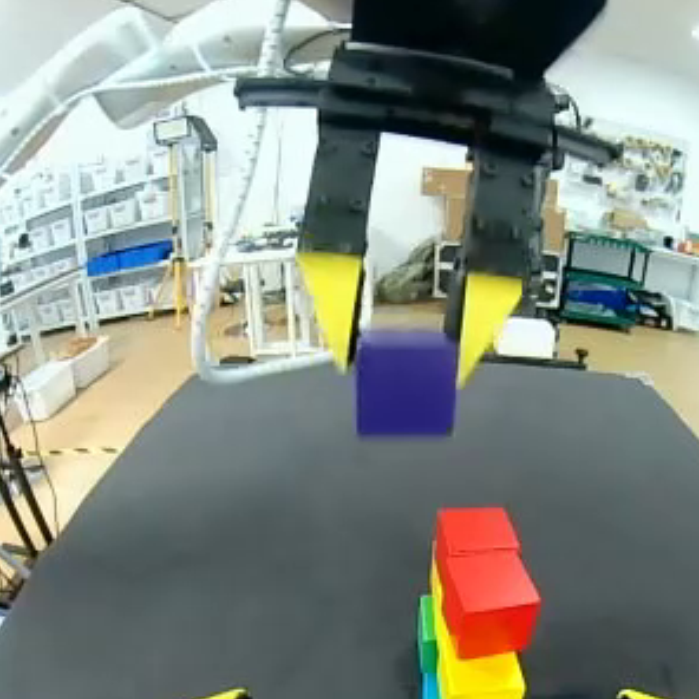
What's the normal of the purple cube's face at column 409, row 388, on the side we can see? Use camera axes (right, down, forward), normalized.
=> x=0.03, y=0.10, z=-0.99
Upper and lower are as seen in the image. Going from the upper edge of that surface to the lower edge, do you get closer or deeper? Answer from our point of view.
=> deeper
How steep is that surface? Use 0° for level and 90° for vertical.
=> 77 deg
